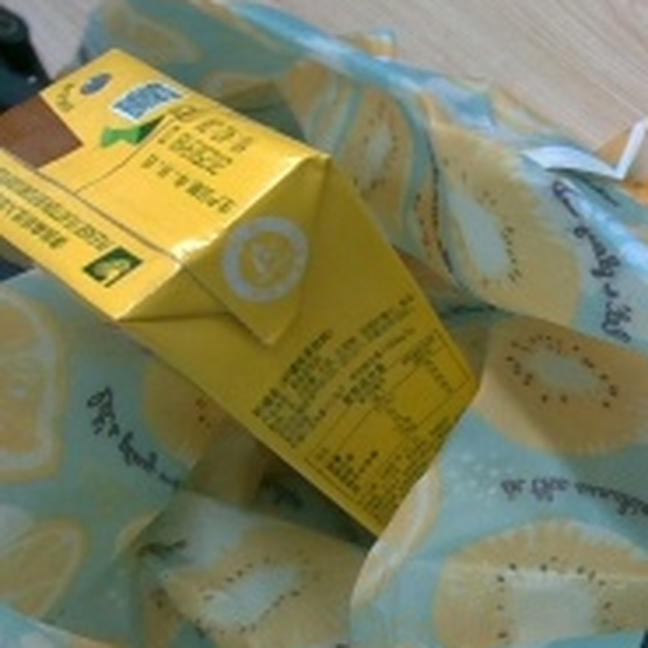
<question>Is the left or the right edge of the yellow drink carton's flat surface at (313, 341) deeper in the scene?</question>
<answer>Right</answer>
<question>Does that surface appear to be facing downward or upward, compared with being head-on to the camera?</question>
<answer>Down</answer>
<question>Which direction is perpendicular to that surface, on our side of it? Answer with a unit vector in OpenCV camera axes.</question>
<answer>x=0.54, y=0.42, z=-0.73</answer>
